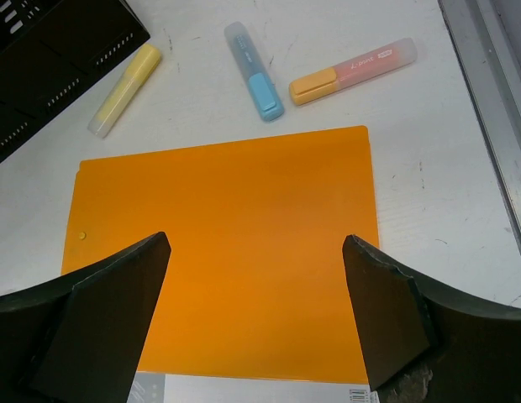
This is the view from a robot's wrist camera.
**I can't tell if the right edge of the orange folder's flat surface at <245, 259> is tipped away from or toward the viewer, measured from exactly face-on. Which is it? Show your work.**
Normal (right, down, forward): (-0.26, -0.26, -0.93)
Result: toward

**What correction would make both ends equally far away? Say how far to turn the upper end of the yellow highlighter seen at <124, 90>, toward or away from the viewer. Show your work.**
Ends: upper <155, 47>; lower <94, 133>
Axis, lower to upper (right, down, forward): (0.60, -0.80, -0.05)
Result: turn it 1° away from the viewer

